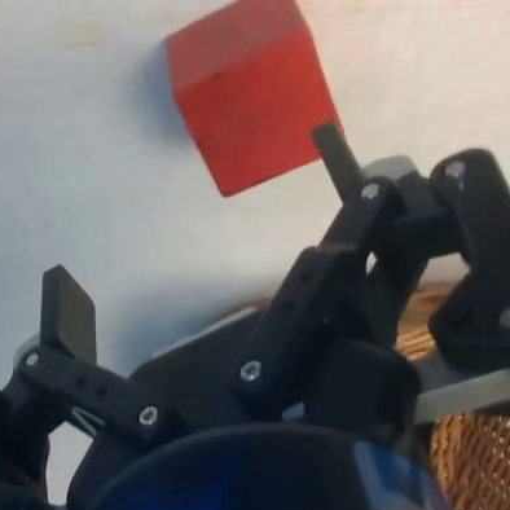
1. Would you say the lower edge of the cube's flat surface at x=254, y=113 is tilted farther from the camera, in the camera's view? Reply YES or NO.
YES
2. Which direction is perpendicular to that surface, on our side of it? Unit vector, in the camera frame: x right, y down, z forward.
[0.11, 0.59, -0.80]
